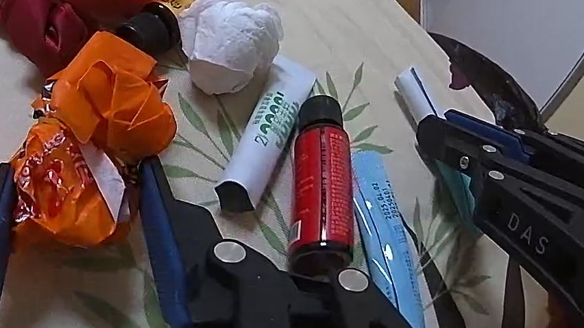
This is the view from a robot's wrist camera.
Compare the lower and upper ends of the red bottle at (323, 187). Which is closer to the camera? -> the lower end
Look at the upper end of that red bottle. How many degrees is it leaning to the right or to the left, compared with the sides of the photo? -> 1 deg to the left
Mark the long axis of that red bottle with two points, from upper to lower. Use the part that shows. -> (317, 95) and (321, 280)
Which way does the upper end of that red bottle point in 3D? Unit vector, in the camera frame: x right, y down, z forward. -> x=-0.01, y=-0.80, z=0.59
